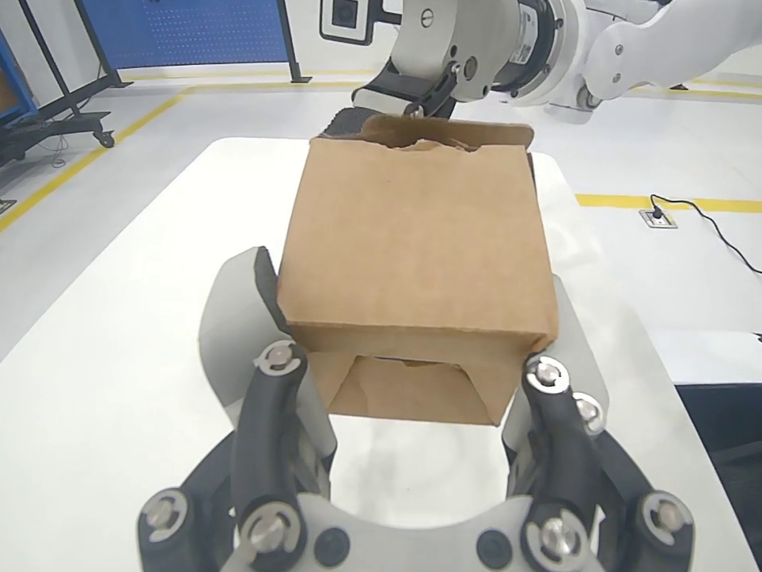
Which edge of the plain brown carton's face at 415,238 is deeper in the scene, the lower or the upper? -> upper
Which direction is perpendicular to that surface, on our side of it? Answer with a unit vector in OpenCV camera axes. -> (-0.07, -0.55, -0.83)
